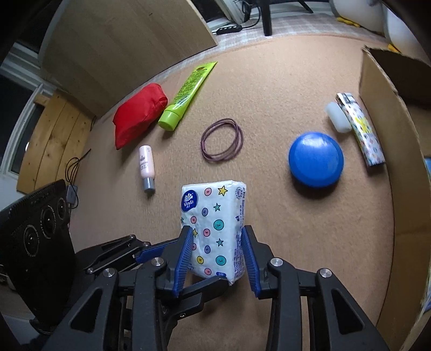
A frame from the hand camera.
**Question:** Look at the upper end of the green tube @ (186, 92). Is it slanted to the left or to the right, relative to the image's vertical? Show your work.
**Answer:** Ends: upper (211, 58); lower (164, 129)
Result: Right

